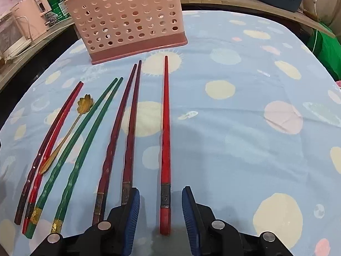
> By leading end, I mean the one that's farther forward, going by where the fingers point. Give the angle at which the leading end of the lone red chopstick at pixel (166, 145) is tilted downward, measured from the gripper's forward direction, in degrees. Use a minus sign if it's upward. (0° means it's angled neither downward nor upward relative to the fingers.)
-44
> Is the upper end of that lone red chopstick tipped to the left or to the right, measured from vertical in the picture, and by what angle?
0°
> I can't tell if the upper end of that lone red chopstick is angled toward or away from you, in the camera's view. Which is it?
away
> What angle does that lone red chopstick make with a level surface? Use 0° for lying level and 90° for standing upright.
0°
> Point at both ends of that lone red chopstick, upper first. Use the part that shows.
(166, 56) and (164, 235)
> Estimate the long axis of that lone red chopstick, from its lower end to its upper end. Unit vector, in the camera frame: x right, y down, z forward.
x=-0.01, y=-0.78, z=0.63
